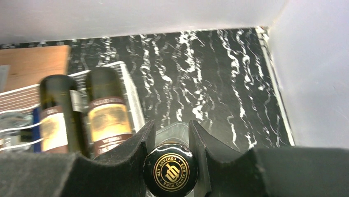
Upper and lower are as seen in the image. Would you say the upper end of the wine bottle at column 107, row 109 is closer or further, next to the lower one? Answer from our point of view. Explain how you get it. Ends: upper column 100, row 67; lower column 115, row 151
Axis, lower to upper (right, down, forward): (-0.31, -0.85, 0.42)
Result: Further
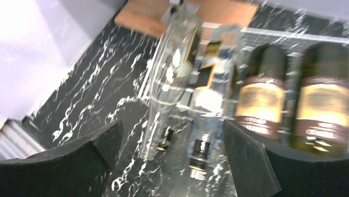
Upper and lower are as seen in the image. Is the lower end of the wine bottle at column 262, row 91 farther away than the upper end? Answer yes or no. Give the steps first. Ends: lower column 257, row 136; upper column 268, row 44
Axis, upper to lower (right, down, forward): (-0.27, 0.91, -0.33)
Result: No
